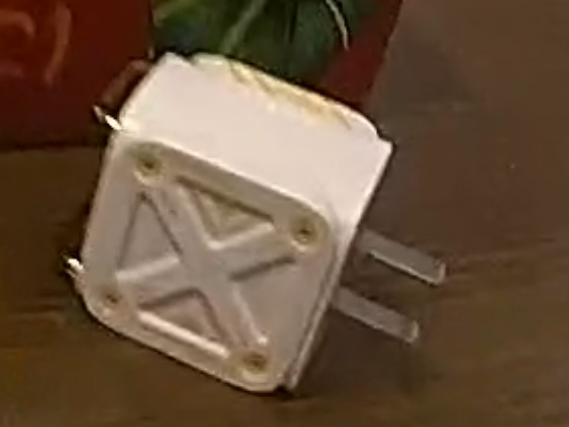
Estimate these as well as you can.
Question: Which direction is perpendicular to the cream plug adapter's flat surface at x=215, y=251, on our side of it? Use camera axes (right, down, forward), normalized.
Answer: [-0.26, 0.48, -0.84]

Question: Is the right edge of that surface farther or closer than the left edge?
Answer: closer

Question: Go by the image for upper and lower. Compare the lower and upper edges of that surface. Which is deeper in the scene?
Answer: lower

